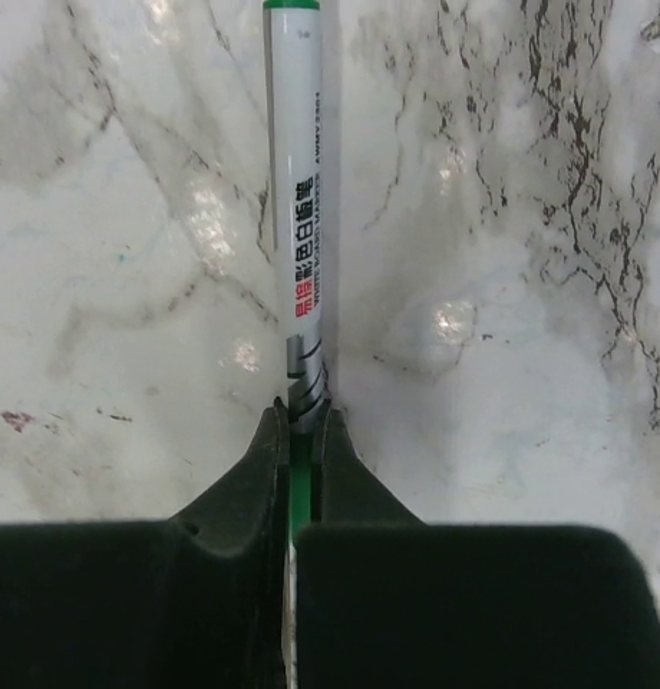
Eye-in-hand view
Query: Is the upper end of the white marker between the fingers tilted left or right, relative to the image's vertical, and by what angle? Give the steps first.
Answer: Ends: upper column 290, row 0; lower column 305, row 432
Result: Left by 2 degrees.
